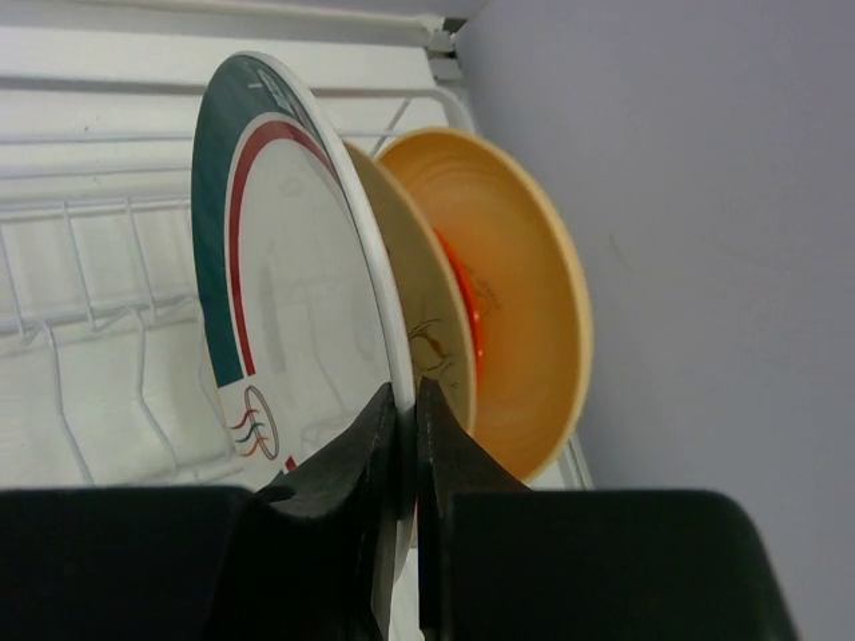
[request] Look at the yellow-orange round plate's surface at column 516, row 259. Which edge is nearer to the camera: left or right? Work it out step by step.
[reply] Normal (right, down, forward): x=-0.83, y=0.20, z=-0.53
Result: right
